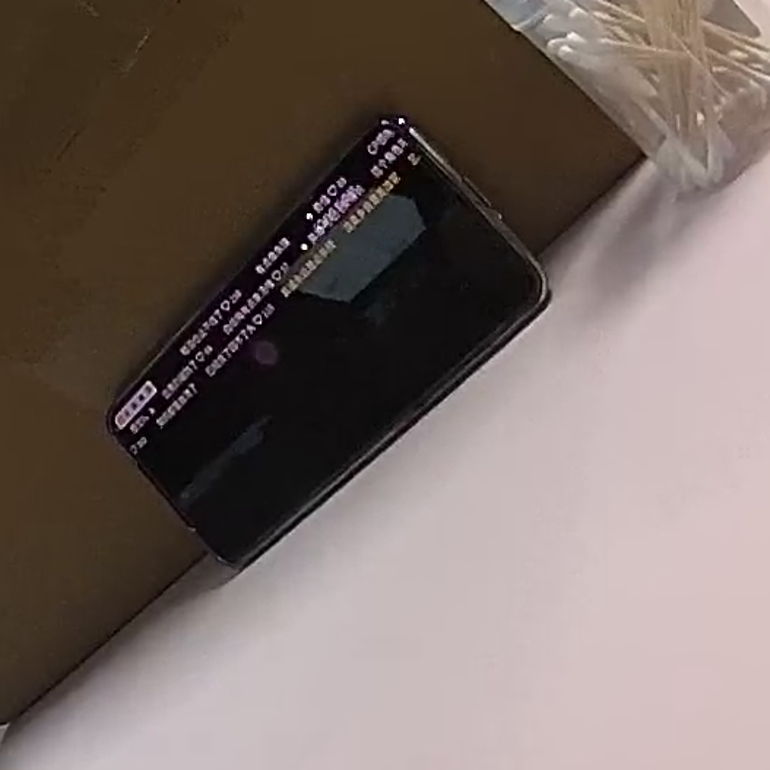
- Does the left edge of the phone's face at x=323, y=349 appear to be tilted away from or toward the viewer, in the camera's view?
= Away from the viewer.
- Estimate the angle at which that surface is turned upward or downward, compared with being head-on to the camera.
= Downward by 10°.
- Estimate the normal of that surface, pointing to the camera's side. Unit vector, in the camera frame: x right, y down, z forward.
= x=-0.33, y=0.18, z=-0.93
